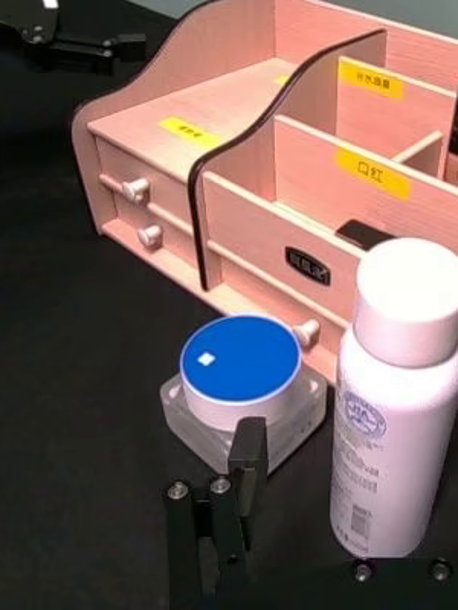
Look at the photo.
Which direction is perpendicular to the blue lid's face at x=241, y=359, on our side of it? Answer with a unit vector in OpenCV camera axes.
x=-0.09, y=-0.74, z=-0.67

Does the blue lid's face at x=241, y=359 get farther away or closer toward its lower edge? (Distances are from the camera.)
closer

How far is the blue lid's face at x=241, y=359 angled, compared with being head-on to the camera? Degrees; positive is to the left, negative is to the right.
6

